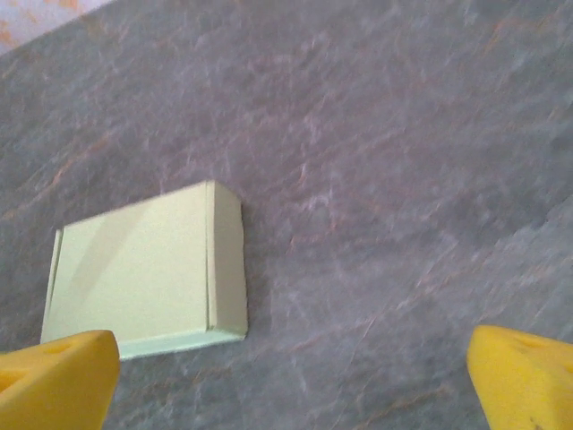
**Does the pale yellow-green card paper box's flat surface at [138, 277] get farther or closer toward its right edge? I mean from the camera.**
closer

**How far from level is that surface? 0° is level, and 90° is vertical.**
1 degree

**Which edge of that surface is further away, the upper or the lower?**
the upper edge

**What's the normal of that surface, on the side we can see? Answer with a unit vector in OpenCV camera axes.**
[-0.36, -0.35, -0.86]

